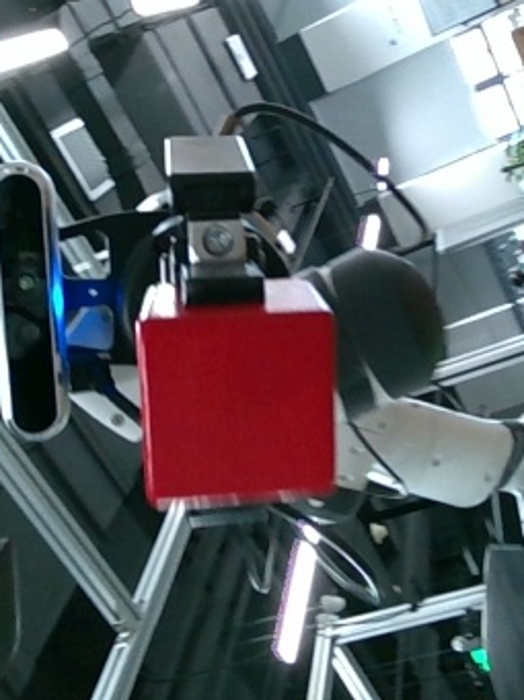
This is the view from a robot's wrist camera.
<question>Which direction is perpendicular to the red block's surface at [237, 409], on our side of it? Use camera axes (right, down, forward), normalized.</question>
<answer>x=-0.01, y=0.18, z=-0.98</answer>
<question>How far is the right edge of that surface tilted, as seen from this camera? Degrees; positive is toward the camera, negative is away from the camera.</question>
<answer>2</answer>
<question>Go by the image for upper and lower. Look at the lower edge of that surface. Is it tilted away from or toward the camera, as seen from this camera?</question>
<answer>away</answer>
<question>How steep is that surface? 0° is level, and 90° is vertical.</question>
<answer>72 deg</answer>
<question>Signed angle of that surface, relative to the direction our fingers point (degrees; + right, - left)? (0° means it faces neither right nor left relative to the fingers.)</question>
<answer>3</answer>
